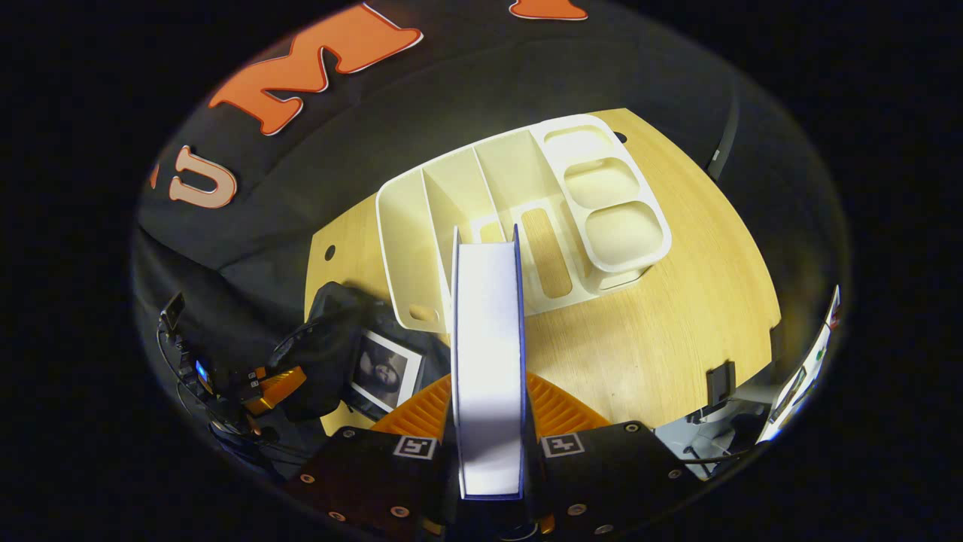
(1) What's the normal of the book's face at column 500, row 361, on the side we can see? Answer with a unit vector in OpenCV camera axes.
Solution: x=0.00, y=-0.24, z=-0.97
